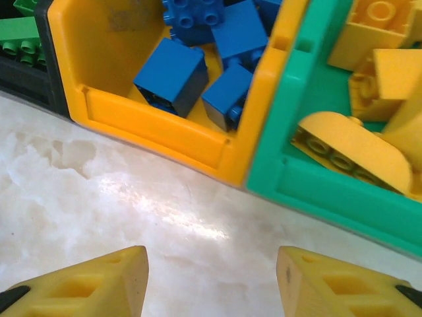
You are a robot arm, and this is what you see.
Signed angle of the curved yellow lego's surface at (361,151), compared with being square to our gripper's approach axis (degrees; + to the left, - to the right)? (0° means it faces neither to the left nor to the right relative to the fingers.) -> 11
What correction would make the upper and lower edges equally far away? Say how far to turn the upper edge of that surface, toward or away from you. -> Turn it toward me by 15°.
